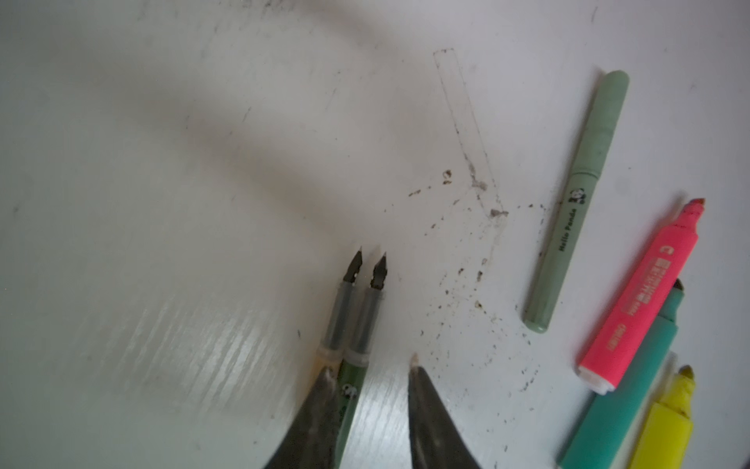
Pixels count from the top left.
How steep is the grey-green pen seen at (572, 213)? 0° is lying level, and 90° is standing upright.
2°.
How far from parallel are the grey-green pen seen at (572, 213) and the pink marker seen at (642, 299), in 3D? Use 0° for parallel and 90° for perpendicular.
18°.
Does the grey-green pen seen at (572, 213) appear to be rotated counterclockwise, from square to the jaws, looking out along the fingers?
No.
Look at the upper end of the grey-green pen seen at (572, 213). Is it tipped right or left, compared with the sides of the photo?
Right.
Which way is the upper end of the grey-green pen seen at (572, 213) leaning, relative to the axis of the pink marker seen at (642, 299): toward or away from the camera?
Toward.
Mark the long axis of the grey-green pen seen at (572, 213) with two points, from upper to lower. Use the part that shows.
(620, 70) and (533, 330)
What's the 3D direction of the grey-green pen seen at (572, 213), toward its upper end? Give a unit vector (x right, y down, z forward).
[0.37, -0.93, 0.06]
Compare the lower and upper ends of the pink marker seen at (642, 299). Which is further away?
Upper.
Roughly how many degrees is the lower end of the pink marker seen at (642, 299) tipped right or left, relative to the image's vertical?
29° left.
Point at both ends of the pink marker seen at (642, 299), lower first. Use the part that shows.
(591, 389) and (699, 198)
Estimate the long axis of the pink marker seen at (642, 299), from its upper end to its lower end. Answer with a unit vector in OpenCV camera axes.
[-0.63, 0.76, -0.15]
